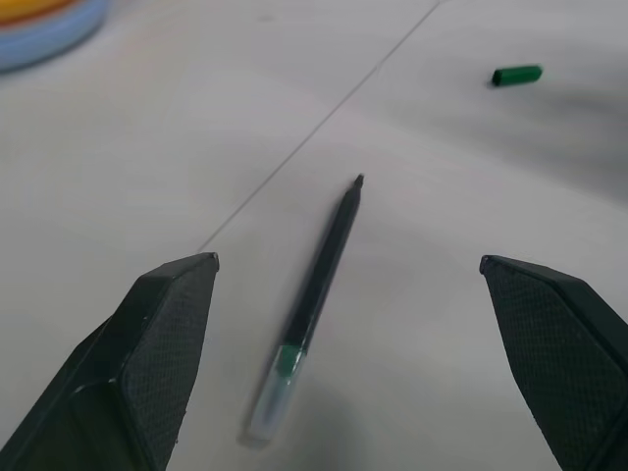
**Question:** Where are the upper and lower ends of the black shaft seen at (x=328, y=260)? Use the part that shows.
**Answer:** (x=362, y=175) and (x=292, y=347)

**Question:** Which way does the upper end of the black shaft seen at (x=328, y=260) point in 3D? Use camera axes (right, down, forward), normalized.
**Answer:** (0.33, -0.74, 0.59)

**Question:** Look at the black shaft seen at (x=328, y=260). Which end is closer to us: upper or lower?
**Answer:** lower

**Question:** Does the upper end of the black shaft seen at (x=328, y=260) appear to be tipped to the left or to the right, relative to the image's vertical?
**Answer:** right

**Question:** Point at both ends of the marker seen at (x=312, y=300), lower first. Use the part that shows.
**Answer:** (x=257, y=439) and (x=361, y=174)

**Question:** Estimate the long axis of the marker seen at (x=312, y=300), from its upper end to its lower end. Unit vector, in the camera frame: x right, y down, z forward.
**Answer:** (-0.33, 0.76, -0.56)

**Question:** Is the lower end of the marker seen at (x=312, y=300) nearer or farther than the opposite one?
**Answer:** nearer

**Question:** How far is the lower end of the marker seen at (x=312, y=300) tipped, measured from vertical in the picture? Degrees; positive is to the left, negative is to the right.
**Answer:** 21

